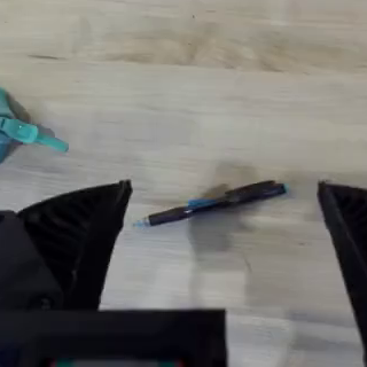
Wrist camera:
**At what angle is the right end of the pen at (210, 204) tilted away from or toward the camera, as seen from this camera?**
6° toward

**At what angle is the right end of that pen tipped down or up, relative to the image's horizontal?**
15° up

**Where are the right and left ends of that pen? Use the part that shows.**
(285, 184) and (134, 225)

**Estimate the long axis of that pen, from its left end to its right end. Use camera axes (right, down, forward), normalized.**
[0.95, -0.27, -0.15]

